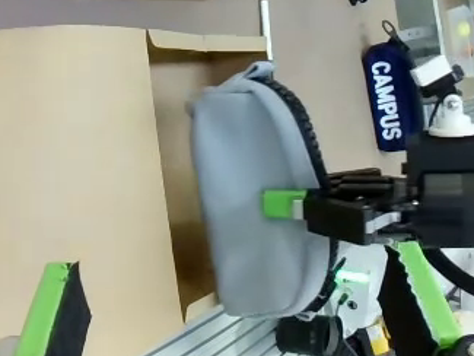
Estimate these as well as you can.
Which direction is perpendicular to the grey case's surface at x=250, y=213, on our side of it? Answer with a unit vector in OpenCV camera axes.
[-0.36, 0.19, -0.91]
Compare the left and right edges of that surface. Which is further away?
The left edge
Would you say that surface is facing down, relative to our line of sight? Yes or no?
Yes
